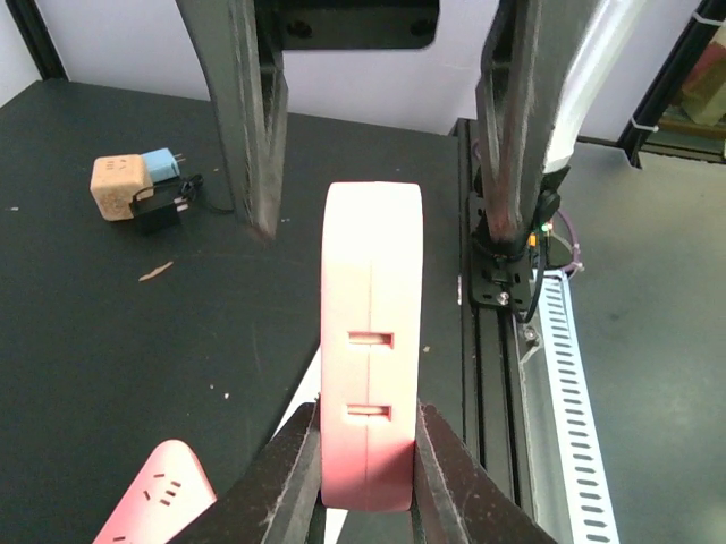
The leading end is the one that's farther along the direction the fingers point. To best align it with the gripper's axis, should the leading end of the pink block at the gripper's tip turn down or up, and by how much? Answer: Turn it down by 73 deg
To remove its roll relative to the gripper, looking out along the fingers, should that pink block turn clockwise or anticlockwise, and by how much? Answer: Turn it clockwise by 1 deg
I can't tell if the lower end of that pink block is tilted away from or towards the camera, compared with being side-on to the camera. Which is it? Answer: Away
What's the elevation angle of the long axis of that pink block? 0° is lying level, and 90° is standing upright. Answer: 49 deg
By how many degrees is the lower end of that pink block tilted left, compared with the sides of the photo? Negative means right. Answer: -1
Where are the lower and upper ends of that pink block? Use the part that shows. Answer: column 371, row 510 and column 367, row 182
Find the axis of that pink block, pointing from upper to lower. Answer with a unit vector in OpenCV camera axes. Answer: [0.01, 0.99, 0.14]
